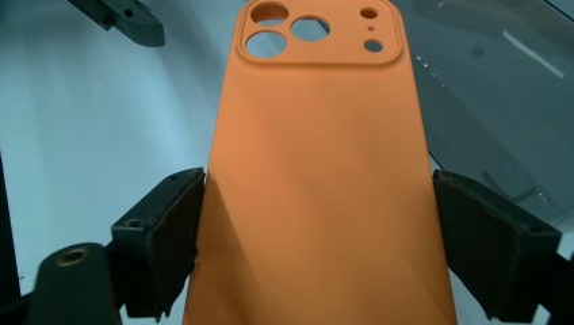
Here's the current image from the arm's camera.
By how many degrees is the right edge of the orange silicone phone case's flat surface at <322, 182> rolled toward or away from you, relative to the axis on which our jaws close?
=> toward by 3°
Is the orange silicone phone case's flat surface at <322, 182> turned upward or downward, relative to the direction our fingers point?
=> up
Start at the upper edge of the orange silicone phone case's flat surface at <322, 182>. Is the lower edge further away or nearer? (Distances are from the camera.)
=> nearer
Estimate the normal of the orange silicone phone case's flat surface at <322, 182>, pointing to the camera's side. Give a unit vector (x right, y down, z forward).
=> (-0.05, -0.42, -0.91)
